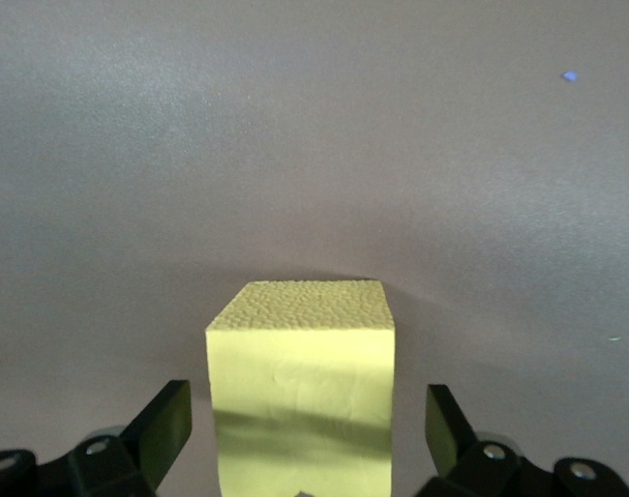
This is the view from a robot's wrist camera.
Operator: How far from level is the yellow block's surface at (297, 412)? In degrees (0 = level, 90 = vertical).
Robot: 0 degrees.
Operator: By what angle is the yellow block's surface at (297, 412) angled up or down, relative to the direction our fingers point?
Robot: 5 degrees down.
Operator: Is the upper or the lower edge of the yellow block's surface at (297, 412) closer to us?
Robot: Upper.
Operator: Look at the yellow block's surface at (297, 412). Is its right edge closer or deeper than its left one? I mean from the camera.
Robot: Closer.
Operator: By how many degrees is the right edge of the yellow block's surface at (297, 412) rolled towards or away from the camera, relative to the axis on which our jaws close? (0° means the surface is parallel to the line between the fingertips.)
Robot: 2 degrees towards.
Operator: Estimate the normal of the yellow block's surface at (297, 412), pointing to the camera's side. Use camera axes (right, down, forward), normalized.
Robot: x=-0.09, y=0.17, z=-0.98
